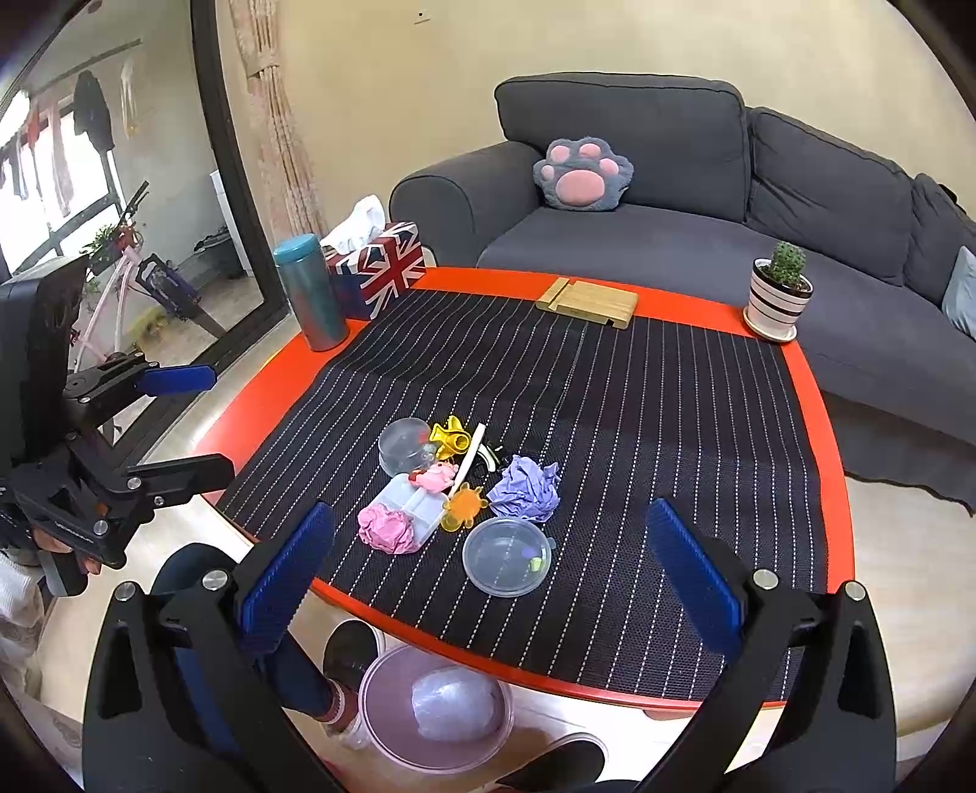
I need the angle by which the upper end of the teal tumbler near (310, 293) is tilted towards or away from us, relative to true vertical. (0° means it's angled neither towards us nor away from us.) towards us by 1 degree
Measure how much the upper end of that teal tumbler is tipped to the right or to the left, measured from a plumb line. to the right by 2 degrees
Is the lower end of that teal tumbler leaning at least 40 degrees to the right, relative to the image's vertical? no
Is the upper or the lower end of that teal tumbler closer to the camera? the upper end
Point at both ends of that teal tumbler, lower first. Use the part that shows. (330, 348) and (292, 238)
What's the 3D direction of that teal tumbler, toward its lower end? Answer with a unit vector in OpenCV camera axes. x=0.07, y=0.72, z=0.69
